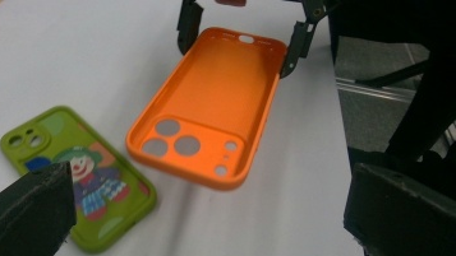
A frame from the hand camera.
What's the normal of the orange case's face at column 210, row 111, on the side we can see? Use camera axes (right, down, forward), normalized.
[0.11, -0.66, -0.74]
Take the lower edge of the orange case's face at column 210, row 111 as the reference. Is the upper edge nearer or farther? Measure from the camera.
farther
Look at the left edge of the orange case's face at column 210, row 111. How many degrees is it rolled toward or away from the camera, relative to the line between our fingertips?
0 degrees
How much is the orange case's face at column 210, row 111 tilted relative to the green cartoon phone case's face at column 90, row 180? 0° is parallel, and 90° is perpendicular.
4 degrees
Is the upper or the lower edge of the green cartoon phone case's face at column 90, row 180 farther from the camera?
upper
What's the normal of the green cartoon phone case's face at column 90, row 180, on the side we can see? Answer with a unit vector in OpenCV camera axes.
[0.19, -0.66, -0.73]
